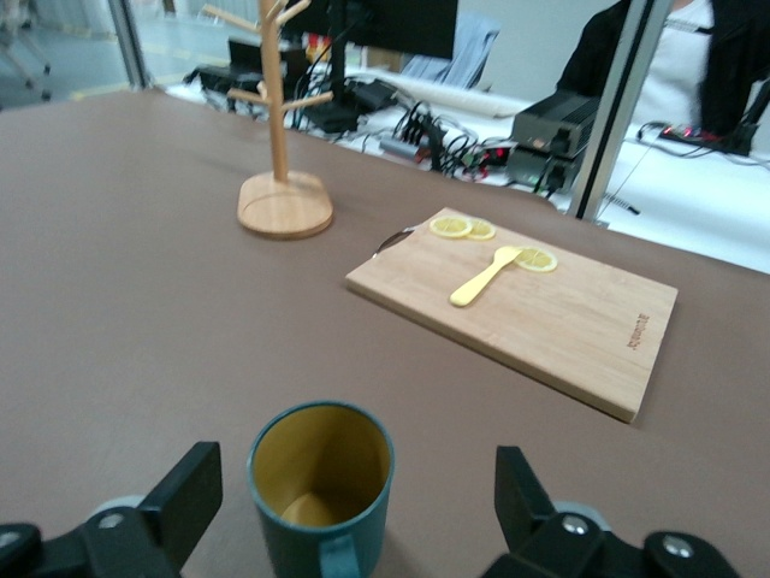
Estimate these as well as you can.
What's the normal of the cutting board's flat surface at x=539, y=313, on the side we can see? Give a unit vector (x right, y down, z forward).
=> x=0.05, y=-0.81, z=-0.59
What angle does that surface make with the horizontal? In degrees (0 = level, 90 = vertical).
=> 1°
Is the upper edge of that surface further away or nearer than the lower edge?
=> further away
